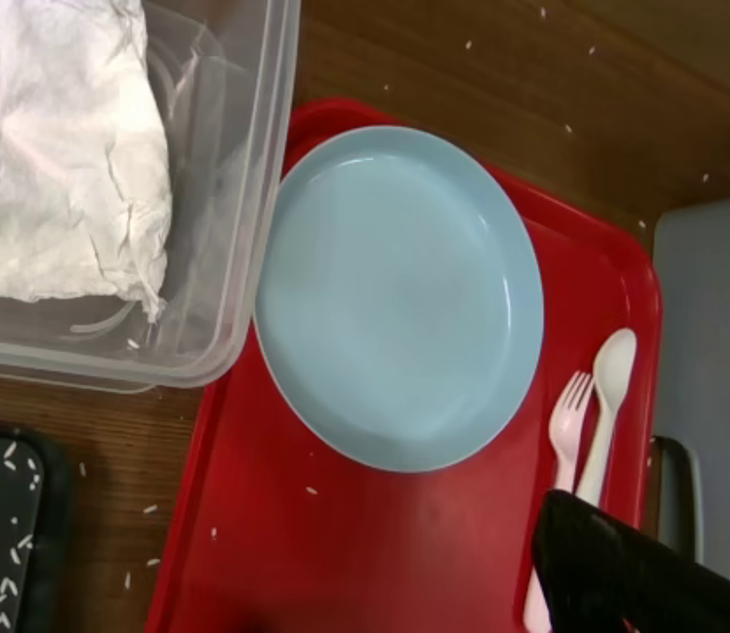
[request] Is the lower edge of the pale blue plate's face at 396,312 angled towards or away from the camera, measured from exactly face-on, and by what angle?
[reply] towards the camera by 7 degrees
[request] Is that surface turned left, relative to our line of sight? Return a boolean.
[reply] false
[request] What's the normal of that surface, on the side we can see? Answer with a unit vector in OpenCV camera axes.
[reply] x=0.50, y=-0.09, z=-0.86
